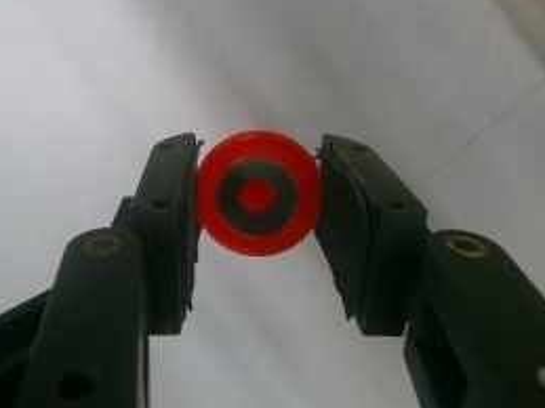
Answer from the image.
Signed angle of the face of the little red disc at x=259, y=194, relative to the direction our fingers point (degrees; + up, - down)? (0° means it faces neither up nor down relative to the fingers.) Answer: 9
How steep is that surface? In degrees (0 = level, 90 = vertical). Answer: 11 degrees
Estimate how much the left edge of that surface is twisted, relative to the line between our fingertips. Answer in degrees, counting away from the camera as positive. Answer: 1
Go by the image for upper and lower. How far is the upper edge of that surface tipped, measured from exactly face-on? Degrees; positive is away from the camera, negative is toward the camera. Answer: -13
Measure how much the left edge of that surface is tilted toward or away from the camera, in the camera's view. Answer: 4 degrees toward
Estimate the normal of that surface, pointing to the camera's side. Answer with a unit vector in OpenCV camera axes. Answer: [0.10, 0.24, -0.97]
